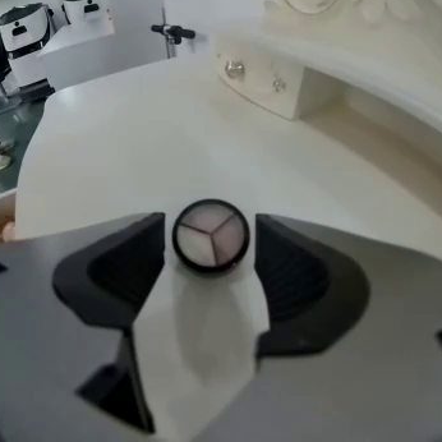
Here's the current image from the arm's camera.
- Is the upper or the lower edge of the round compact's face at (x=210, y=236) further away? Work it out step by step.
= Normal (right, down, forward): [0.02, -0.37, -0.93]
Result: upper
